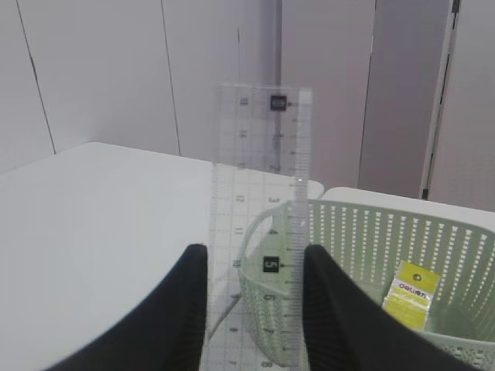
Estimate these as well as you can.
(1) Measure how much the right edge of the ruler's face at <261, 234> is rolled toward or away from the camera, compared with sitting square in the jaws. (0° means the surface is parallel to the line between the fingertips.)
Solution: toward by 1 degree
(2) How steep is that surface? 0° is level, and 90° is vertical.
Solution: 67 degrees
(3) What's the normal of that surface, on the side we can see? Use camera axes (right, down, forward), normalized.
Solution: [-0.02, 0.05, -1.00]
